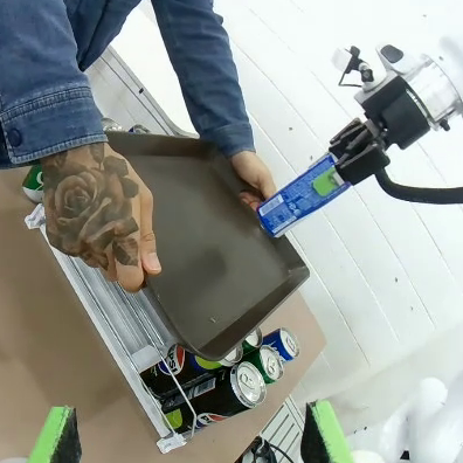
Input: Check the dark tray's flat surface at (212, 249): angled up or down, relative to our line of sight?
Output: up
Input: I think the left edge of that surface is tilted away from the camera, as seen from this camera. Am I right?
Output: nope
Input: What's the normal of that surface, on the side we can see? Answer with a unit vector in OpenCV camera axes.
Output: x=0.73, y=-0.54, z=-0.41
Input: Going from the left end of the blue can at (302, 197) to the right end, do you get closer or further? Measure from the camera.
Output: closer
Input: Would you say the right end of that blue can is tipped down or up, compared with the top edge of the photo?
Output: up
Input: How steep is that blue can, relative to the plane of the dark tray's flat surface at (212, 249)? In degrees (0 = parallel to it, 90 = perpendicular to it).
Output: 89°
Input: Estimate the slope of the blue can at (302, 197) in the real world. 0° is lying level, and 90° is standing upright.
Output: 89°
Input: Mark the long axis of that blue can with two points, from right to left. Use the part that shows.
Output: (342, 169) and (261, 226)
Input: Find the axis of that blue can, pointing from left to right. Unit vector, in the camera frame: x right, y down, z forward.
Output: x=0.74, y=-0.53, z=-0.42
